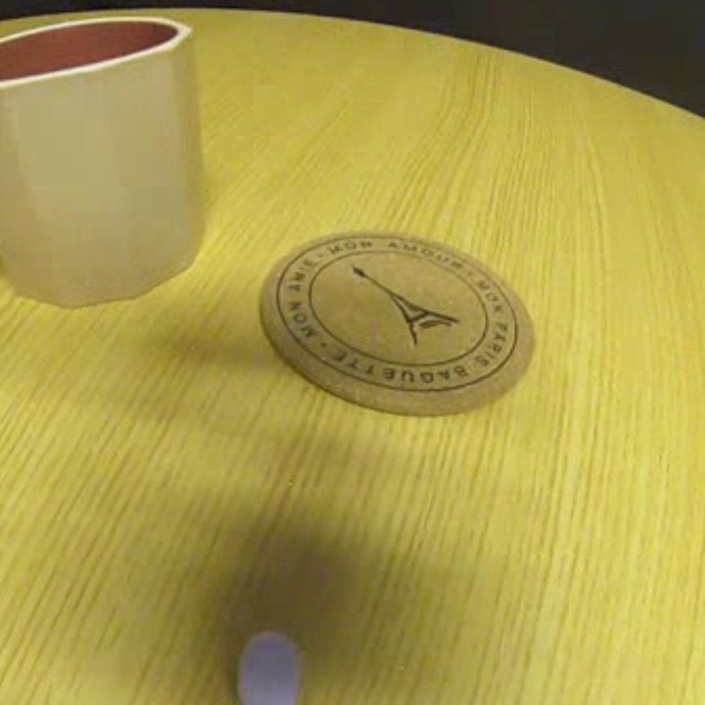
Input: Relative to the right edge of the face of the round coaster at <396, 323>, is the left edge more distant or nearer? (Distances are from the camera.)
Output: Nearer.
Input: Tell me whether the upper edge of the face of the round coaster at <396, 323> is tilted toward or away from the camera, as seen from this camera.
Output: Away.
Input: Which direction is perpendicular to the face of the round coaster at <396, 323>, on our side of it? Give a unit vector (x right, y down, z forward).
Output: (0.11, -0.68, -0.72)
